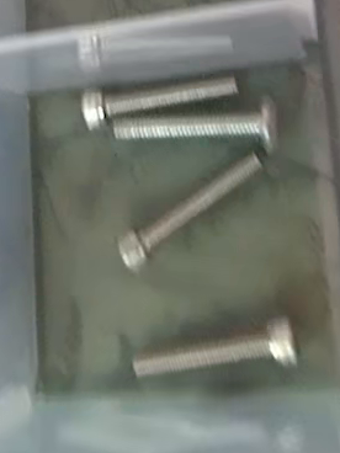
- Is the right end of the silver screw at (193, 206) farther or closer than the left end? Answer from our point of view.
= closer
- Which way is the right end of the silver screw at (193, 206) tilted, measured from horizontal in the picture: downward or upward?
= up
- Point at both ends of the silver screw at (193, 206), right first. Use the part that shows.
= (264, 155) and (120, 257)
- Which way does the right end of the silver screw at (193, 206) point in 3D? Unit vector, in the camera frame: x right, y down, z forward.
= x=0.82, y=-0.53, z=-0.20
